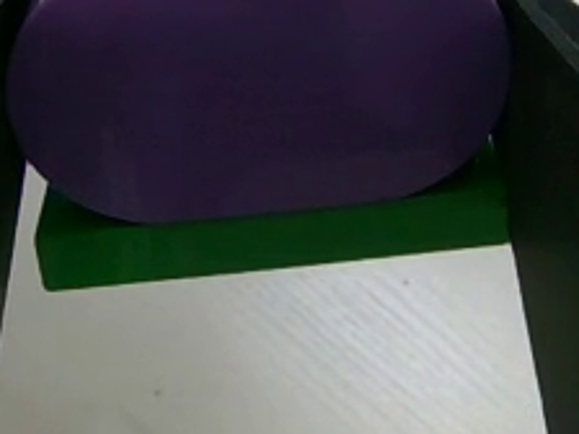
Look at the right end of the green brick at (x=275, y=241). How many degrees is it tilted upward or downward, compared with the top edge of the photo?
up by 6 degrees
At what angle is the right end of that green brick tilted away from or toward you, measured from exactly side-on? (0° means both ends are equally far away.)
toward by 4 degrees
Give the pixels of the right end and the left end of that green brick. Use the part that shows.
(x=509, y=216) and (x=37, y=265)
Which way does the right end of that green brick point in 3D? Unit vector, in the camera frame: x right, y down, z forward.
x=0.99, y=-0.10, z=-0.05
